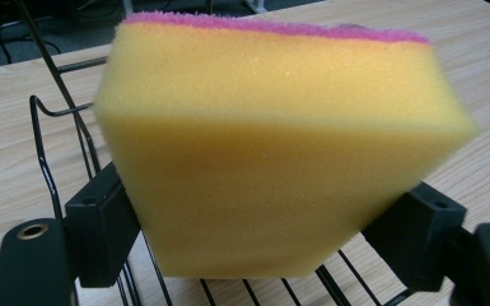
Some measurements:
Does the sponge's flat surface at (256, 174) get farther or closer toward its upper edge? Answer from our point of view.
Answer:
Closer.
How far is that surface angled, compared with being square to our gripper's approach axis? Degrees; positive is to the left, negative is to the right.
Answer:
0
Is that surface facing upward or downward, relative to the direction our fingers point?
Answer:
Down.
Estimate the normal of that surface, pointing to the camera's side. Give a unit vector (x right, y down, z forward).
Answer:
(0.06, 0.79, -0.61)
